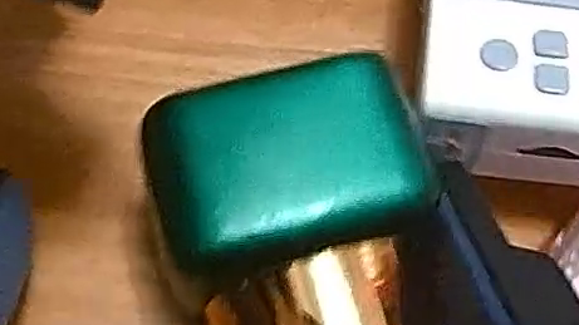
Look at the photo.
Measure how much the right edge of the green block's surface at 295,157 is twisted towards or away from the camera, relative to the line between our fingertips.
0°

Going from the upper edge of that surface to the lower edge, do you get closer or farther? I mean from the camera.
Closer

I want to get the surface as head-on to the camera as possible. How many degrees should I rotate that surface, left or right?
Turn it left by 5°

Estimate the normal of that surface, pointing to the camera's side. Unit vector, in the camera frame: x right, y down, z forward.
(0.07, -0.36, -0.93)

